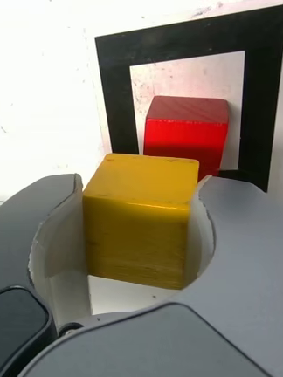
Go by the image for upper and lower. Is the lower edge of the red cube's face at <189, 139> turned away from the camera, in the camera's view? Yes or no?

yes

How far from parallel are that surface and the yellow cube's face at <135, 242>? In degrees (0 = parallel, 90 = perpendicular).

8 degrees

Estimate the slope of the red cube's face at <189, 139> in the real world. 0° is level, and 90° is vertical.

4 degrees

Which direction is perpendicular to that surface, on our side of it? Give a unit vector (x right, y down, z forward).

x=-0.14, y=0.45, z=-0.88

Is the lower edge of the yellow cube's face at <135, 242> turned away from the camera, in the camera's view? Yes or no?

yes

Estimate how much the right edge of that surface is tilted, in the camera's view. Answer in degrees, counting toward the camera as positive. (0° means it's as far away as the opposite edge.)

10

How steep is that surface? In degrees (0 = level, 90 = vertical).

11 degrees

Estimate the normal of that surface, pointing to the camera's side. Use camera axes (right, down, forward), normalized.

x=-0.14, y=0.33, z=-0.93

